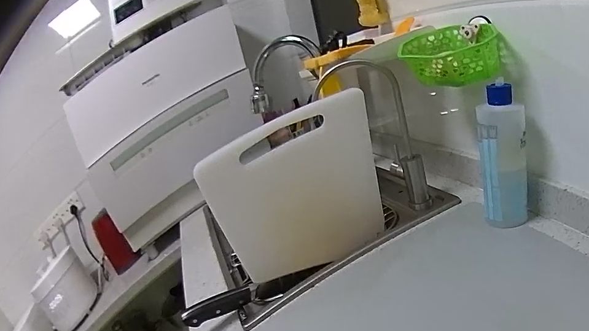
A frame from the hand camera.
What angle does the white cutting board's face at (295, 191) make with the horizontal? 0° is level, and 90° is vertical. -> 83 deg
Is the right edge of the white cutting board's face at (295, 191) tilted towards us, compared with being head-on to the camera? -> nope
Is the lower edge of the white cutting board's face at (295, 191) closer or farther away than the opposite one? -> farther away
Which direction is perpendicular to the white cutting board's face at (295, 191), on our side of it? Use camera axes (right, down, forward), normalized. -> (0.32, 0.27, -0.91)
